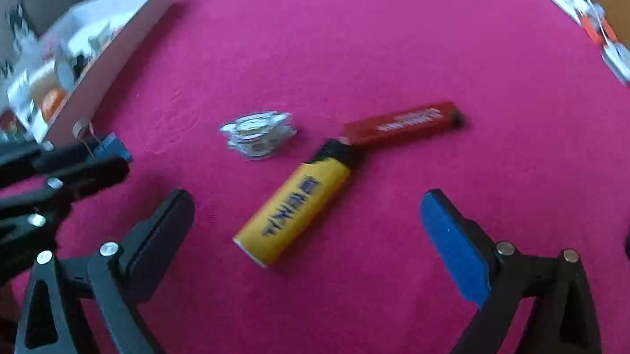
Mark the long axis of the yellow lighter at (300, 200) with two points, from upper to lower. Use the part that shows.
(350, 144) and (247, 254)
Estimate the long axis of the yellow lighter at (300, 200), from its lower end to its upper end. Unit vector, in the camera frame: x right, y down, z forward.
x=0.64, y=-0.71, z=0.30
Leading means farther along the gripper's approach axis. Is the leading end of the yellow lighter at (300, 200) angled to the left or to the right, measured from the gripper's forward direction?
right
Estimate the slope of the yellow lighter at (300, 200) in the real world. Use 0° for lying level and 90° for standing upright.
1°
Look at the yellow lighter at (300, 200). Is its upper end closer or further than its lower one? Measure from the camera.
further
